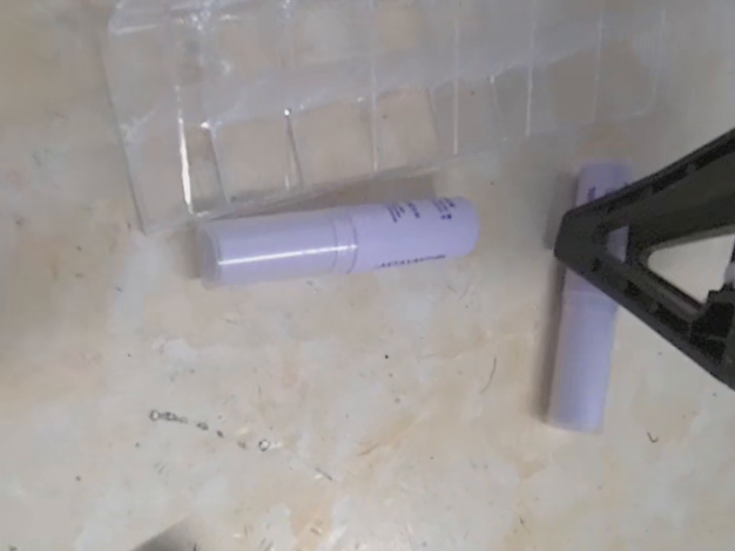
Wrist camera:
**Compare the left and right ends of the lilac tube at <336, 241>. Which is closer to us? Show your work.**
Ends: right <478, 223>; left <199, 259>
Axis, left to right (right, down, forward): [0.87, -0.12, 0.48]
Result: left

